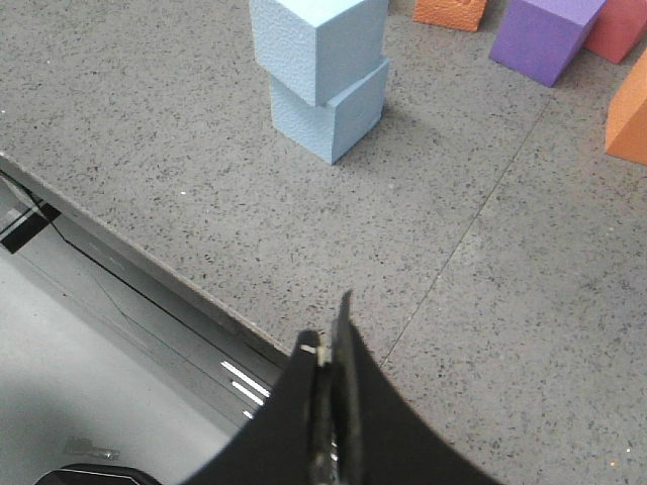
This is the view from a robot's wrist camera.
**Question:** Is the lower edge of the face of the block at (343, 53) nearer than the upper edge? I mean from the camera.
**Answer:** No

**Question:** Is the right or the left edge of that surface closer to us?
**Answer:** Left

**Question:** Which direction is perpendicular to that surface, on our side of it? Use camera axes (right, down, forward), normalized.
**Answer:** (0.68, 0.64, -0.36)

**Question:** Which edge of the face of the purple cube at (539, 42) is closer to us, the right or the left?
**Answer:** Right

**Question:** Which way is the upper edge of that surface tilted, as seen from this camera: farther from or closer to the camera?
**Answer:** Closer

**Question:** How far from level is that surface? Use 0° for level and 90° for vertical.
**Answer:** 89°

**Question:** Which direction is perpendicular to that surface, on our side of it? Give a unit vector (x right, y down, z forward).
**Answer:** (-0.61, 0.68, -0.41)

